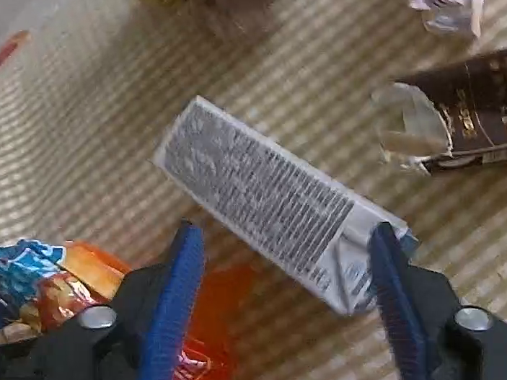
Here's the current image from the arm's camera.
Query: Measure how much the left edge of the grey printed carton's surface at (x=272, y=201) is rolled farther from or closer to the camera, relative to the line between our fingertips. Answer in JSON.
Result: {"direction": "farther", "degrees": 24}
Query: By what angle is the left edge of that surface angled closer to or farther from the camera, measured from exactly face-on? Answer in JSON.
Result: {"direction": "farther", "degrees": 26}
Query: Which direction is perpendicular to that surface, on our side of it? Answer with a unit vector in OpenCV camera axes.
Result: (-0.47, -0.18, -0.86)
